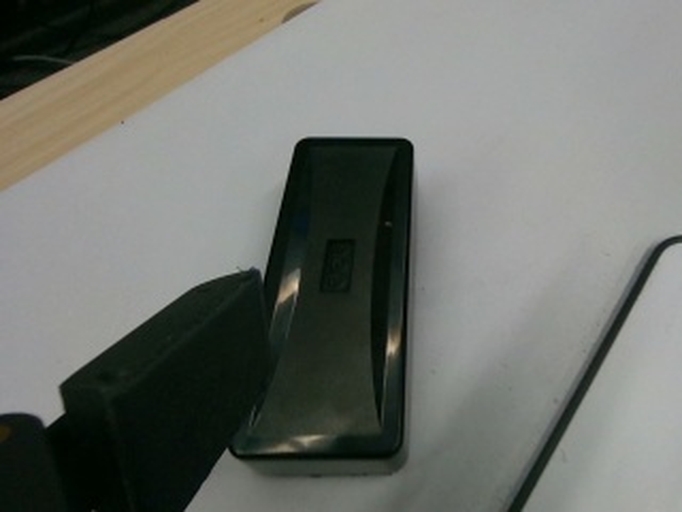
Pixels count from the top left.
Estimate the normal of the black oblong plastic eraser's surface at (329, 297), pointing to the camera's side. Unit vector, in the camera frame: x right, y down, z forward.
(-0.18, -0.51, -0.84)
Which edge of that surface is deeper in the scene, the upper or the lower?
the upper edge
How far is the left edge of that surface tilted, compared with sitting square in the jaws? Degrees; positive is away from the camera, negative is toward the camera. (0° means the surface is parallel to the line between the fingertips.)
-1
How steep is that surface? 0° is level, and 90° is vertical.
2 deg
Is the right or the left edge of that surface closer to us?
the right edge
